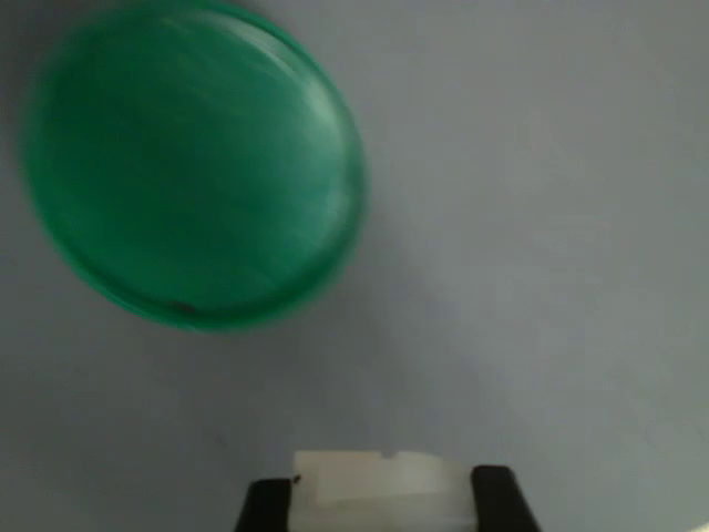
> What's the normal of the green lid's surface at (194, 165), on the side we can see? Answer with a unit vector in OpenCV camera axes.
x=0.06, y=0.37, z=-0.93
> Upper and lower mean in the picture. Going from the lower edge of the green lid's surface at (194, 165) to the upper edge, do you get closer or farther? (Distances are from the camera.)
Closer
